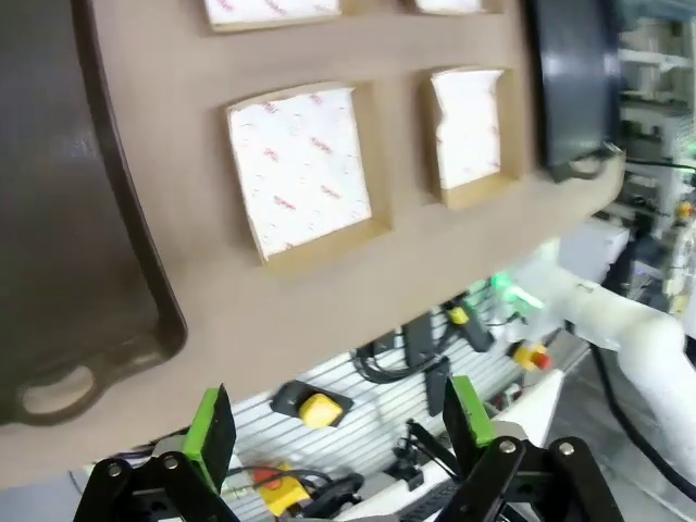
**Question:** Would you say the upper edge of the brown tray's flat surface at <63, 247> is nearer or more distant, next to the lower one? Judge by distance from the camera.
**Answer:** Nearer

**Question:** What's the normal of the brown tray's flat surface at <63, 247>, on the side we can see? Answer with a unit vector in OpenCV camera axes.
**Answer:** (0.48, 0.33, -0.81)

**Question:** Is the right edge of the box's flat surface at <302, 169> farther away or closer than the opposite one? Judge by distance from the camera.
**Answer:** Farther away

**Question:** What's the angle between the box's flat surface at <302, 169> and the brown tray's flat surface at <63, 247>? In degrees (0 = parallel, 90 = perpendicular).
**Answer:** 2°

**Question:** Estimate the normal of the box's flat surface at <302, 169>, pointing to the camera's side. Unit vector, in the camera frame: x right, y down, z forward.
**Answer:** (0.51, 0.32, -0.80)

